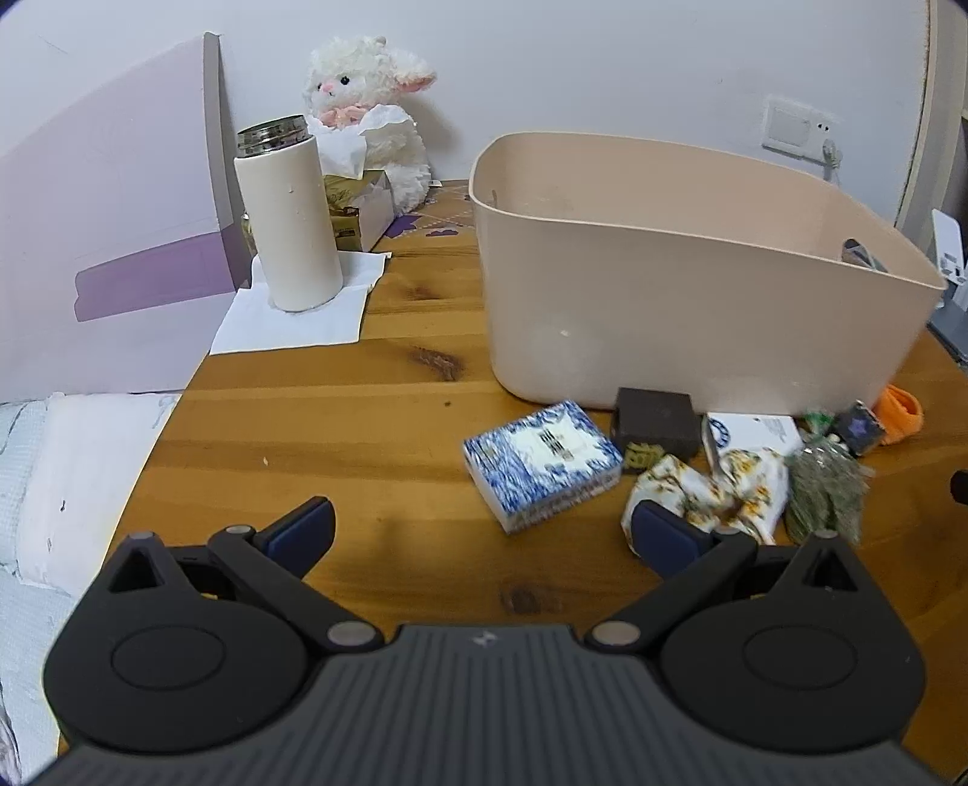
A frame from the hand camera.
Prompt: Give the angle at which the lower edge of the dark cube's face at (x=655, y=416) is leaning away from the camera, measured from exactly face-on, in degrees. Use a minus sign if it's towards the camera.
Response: -43

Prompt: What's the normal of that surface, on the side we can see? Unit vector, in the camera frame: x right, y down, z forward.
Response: [-0.05, -0.71, -0.71]

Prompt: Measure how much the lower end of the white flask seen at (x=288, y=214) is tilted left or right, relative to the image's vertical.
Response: right by 14°

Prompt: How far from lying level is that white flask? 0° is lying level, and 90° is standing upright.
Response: 88°

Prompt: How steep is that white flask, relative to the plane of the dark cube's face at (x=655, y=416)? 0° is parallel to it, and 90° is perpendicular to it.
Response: 88°

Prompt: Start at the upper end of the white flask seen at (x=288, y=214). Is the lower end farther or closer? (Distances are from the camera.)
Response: farther

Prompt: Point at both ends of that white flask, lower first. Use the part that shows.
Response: (x=314, y=308) and (x=268, y=121)

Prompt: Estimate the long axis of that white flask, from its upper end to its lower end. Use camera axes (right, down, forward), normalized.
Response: [0.05, 0.73, 0.68]

